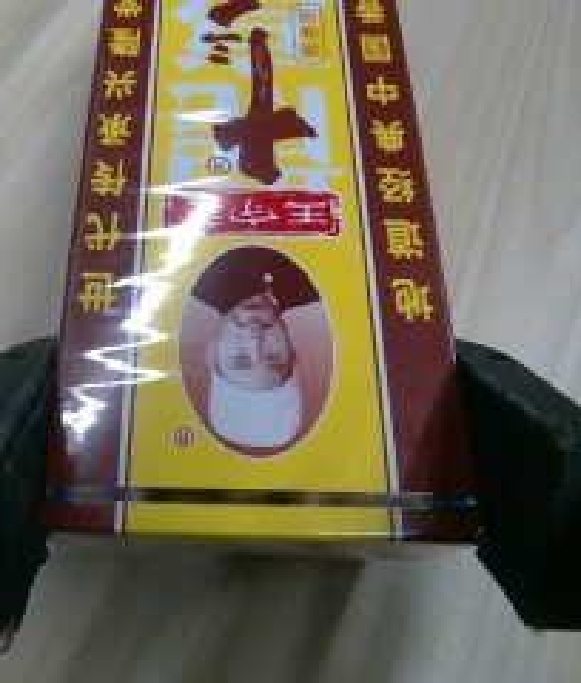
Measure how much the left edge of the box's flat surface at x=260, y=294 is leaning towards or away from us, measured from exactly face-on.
towards by 6 deg
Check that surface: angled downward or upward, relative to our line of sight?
up
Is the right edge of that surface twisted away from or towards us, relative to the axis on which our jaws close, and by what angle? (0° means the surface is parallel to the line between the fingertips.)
0 deg
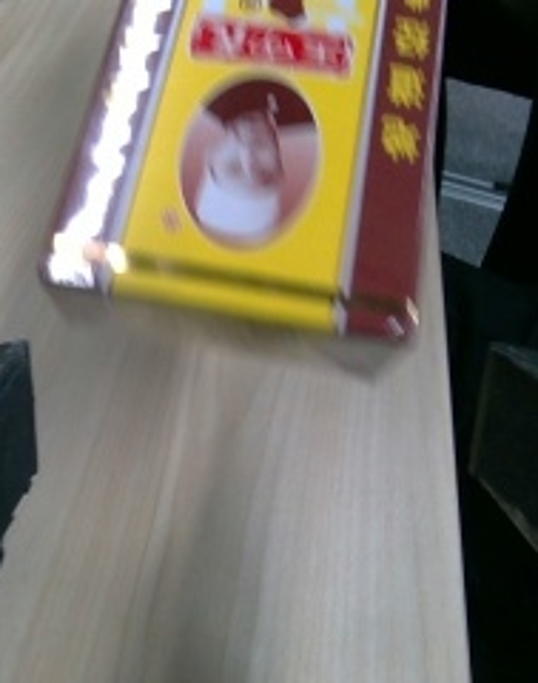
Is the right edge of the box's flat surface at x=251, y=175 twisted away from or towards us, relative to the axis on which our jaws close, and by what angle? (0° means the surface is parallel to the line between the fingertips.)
towards by 2 deg
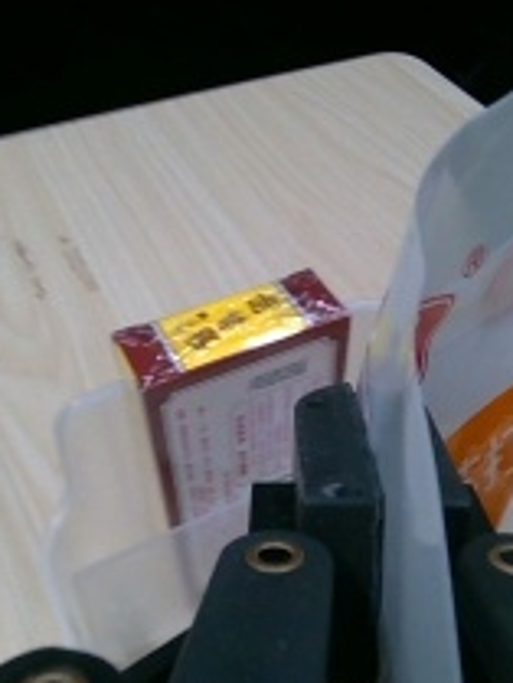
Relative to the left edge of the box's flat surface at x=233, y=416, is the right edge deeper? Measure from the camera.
yes
